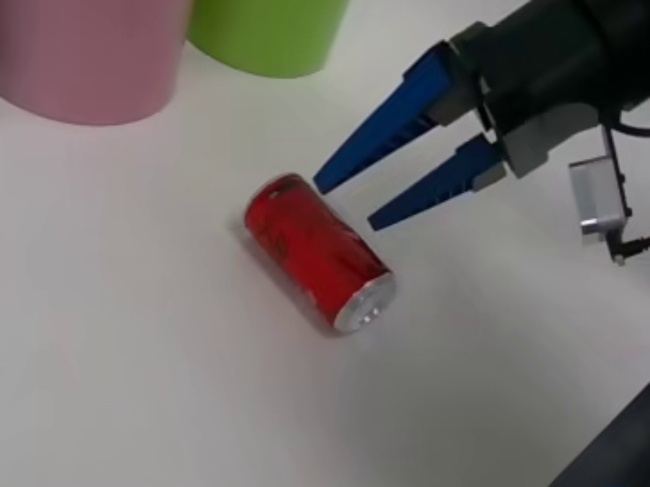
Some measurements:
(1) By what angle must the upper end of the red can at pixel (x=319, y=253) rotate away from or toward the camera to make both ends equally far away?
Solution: Turn it 26 degrees toward the camera.
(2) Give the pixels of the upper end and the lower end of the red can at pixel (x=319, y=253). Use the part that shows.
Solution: (x=262, y=189) and (x=375, y=316)
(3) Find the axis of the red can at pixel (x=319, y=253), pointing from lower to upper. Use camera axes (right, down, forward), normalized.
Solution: x=-0.61, y=-0.67, z=0.43
